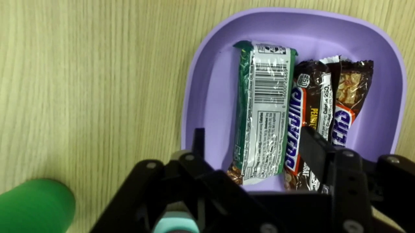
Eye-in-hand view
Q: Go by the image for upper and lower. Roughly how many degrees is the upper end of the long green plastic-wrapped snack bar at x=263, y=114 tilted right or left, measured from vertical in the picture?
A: right by 4 degrees
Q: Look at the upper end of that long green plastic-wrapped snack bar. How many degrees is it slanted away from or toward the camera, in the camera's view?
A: toward by 12 degrees
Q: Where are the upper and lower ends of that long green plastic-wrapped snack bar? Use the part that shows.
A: x=268, y=41 and x=258, y=187
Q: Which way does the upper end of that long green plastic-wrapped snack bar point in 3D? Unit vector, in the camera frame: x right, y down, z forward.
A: [0.02, -0.98, -0.20]
